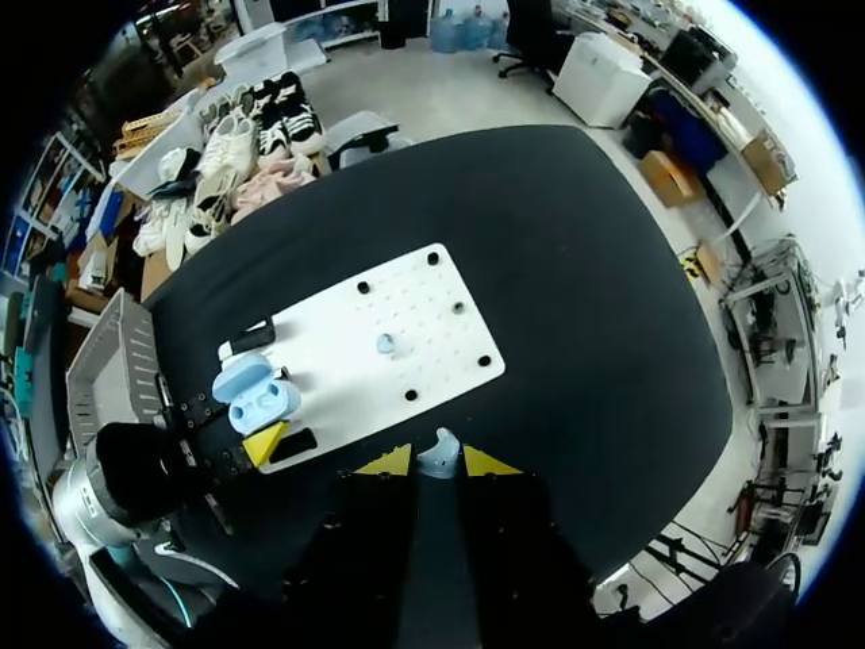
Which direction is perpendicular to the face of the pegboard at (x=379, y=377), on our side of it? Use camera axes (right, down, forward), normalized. x=0.04, y=-0.22, z=-0.97
